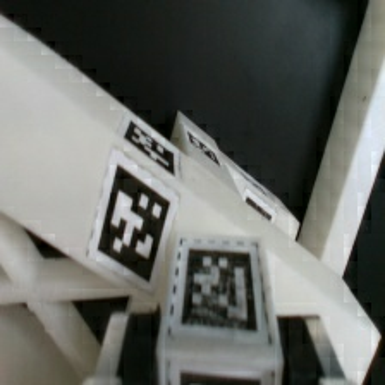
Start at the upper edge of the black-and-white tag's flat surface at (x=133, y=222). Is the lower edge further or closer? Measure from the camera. Further
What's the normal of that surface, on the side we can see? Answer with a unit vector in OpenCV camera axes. (0.10, 0.27, -0.96)
